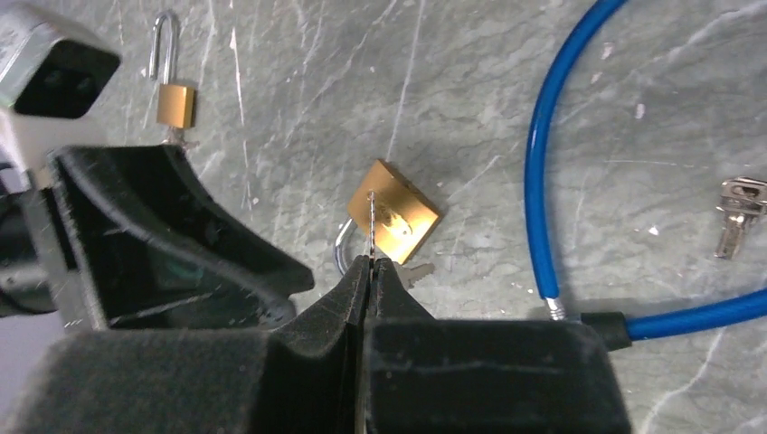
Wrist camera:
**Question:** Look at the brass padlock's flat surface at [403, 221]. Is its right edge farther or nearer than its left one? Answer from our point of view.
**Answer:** nearer

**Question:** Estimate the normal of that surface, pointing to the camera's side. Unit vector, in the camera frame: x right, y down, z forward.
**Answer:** (-0.49, 0.07, -0.87)

